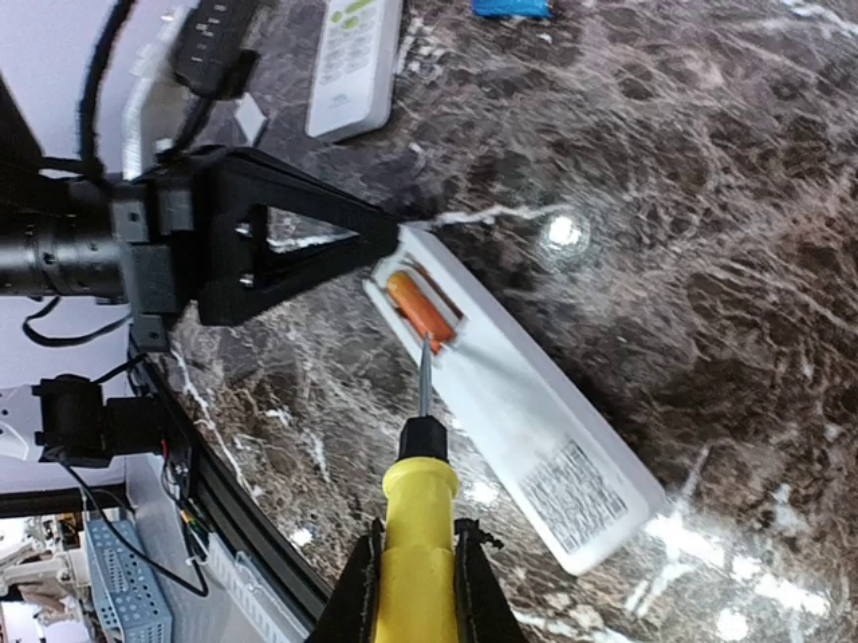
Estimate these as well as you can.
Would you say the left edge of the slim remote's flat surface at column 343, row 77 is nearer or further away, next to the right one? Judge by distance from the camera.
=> further away
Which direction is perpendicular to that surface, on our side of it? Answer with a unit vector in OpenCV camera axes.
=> [-0.63, -0.02, -0.78]
